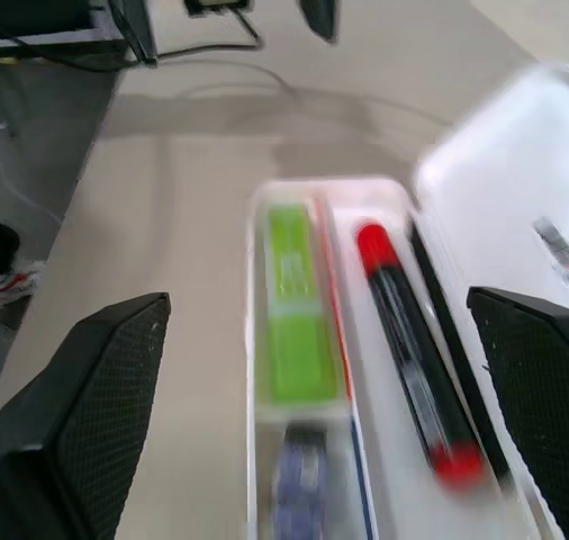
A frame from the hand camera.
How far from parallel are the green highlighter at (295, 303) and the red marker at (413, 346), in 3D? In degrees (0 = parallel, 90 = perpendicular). 3°
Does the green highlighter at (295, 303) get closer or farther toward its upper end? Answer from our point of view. Farther
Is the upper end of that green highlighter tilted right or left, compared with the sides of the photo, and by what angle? 7° left
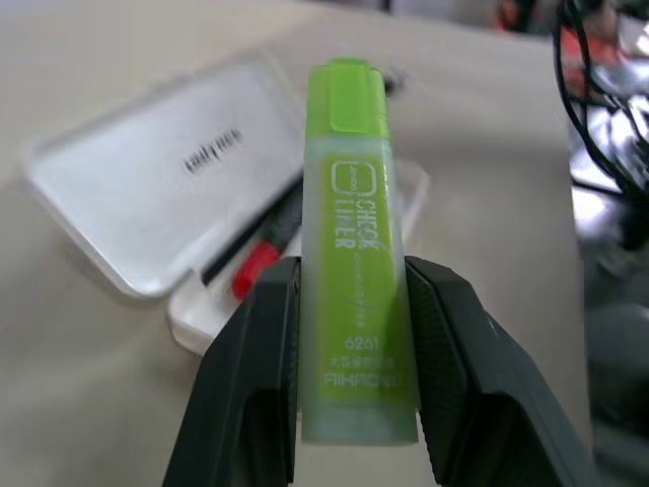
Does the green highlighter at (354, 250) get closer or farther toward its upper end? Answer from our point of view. Farther
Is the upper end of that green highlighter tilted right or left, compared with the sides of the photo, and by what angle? 2° left
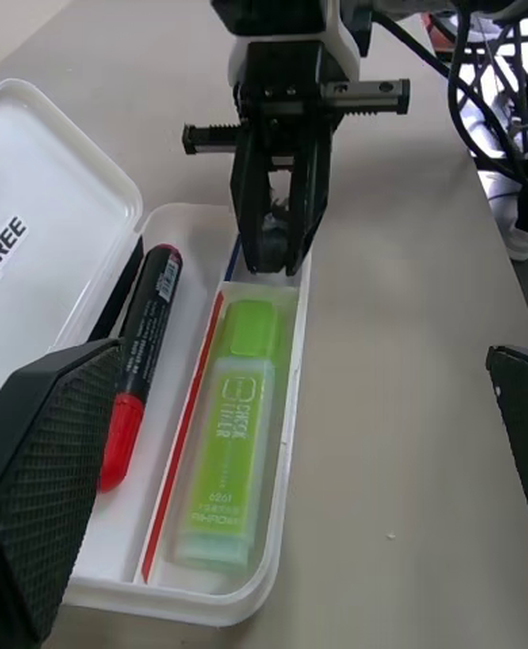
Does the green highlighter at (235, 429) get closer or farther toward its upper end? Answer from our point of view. Farther
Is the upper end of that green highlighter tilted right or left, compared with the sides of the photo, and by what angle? 9° right
